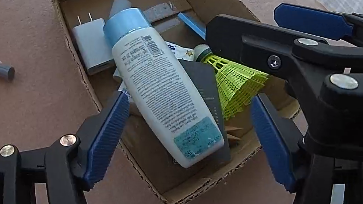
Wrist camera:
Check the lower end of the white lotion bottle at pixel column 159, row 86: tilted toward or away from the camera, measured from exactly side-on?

toward

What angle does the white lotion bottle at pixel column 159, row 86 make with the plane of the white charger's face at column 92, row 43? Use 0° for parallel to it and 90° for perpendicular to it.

13°

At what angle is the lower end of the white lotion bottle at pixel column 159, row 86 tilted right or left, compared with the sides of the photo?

29° right

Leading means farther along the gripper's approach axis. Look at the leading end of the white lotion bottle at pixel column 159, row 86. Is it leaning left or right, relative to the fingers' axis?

left

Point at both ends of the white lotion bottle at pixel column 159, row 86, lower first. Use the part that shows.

column 203, row 158 and column 120, row 11

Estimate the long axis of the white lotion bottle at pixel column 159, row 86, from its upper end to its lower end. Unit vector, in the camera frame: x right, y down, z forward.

[0.49, 0.83, -0.25]

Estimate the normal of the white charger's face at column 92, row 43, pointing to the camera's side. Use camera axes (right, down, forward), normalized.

[0.31, -0.20, -0.93]

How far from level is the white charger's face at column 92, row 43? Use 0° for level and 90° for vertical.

8°

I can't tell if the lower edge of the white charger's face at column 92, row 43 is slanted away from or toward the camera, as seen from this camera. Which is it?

toward

